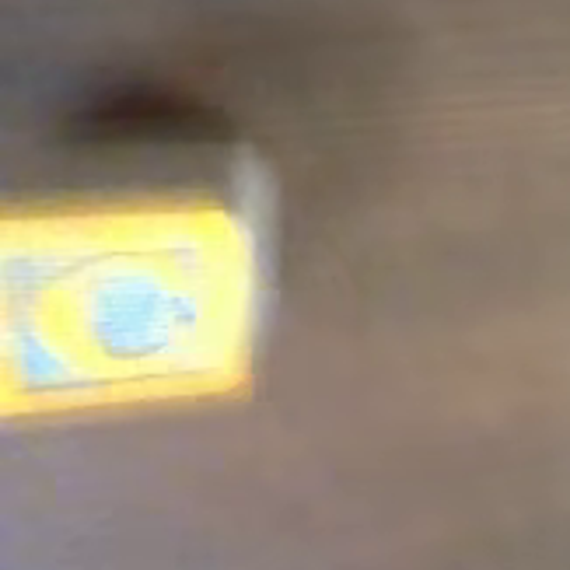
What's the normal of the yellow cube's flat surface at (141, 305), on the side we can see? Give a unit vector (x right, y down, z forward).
[-0.06, 0.43, -0.90]
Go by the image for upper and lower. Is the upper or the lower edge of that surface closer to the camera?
Upper.
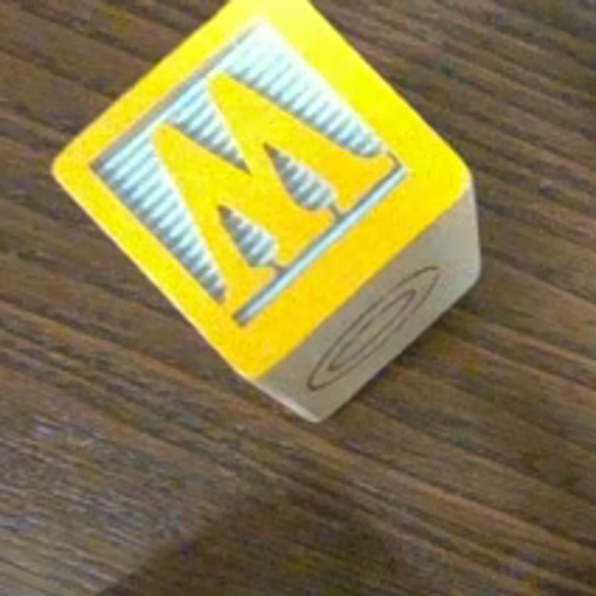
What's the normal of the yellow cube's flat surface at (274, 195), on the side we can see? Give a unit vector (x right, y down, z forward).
[-0.21, -0.27, -0.94]
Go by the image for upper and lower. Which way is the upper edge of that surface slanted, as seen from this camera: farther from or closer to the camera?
Farther.
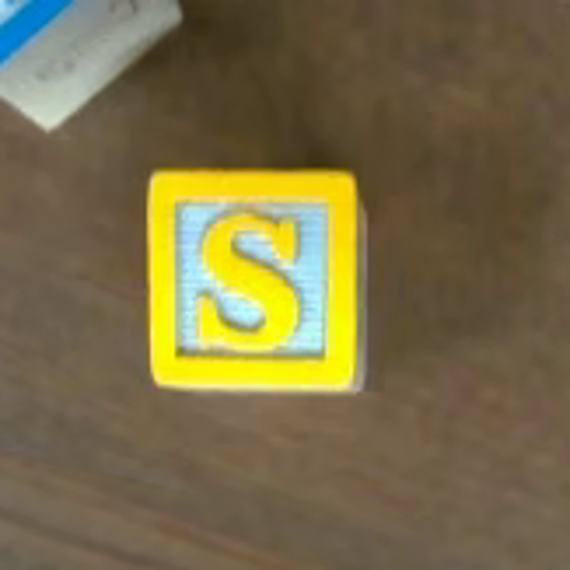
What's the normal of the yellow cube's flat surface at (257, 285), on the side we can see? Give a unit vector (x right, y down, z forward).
[-0.13, -0.09, -0.99]
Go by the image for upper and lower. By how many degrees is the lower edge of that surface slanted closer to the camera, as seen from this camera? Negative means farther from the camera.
5
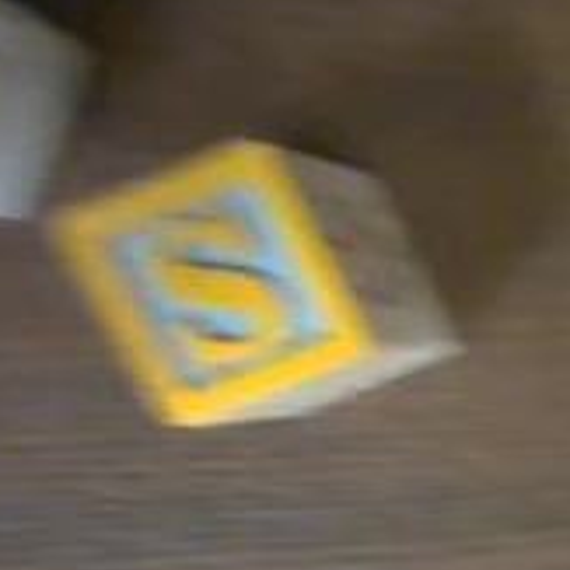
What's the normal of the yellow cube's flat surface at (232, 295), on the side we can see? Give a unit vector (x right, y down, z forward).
[-0.46, 0.01, -0.89]
